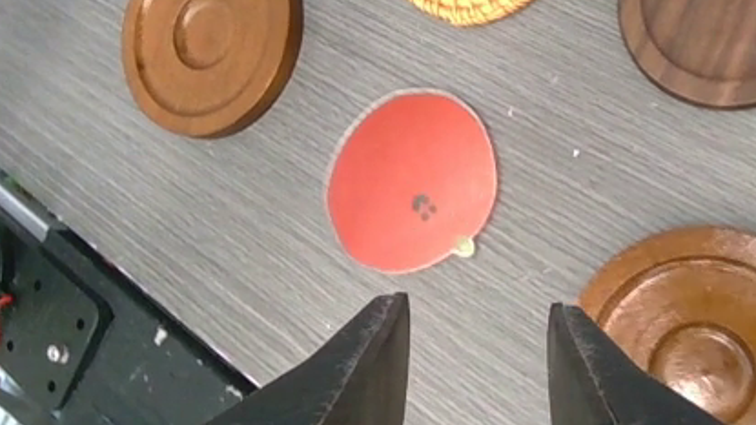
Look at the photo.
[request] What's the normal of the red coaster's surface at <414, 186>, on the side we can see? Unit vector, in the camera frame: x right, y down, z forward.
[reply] x=-0.52, y=-0.07, z=-0.85
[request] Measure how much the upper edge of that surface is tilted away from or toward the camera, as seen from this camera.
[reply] away by 6°
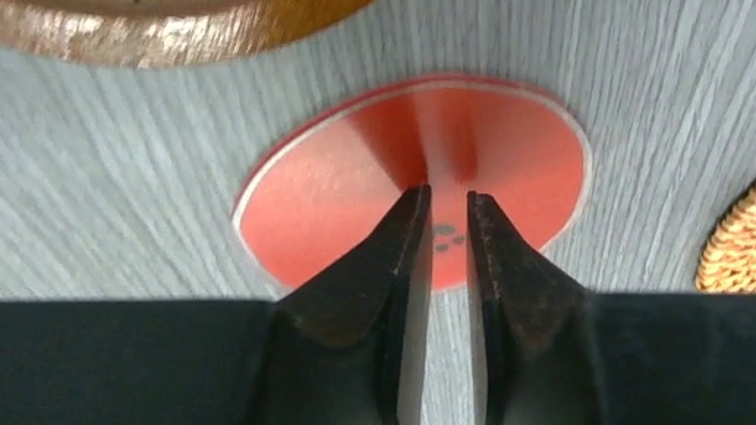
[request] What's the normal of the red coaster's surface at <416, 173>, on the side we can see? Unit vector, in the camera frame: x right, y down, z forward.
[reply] x=0.11, y=0.77, z=-0.63
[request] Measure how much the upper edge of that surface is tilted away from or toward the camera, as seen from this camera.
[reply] toward by 48°
